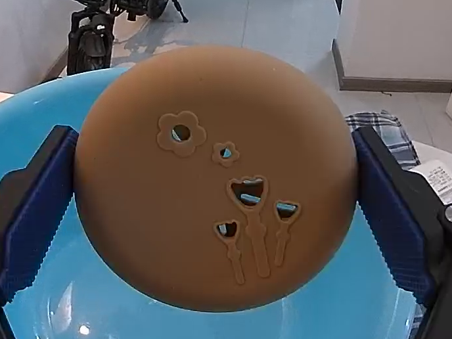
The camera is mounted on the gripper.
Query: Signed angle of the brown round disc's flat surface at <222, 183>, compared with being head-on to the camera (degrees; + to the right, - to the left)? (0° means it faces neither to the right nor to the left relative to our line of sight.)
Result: 0
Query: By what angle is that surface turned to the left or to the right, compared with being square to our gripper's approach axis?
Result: To the left by 2 deg
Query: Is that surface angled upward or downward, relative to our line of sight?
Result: Downward
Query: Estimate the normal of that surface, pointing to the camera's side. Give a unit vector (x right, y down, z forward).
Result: x=0.00, y=0.19, z=-0.98
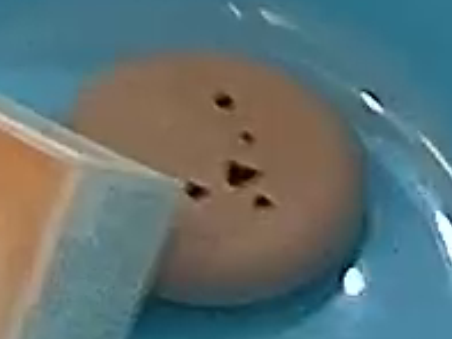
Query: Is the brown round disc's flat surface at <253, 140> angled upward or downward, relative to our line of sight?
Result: Upward
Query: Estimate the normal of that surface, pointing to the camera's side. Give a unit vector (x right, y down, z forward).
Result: x=-0.07, y=-0.53, z=-0.84
